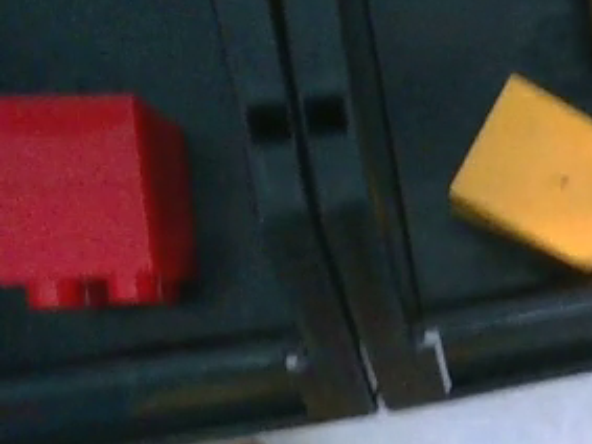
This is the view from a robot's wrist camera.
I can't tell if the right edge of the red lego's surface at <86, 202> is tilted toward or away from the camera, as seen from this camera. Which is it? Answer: Toward the camera.
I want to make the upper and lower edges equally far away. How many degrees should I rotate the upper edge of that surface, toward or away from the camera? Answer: Turn it 7 degrees toward the camera.
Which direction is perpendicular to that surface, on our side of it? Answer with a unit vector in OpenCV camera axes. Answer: x=-0.21, y=-0.11, z=-0.97
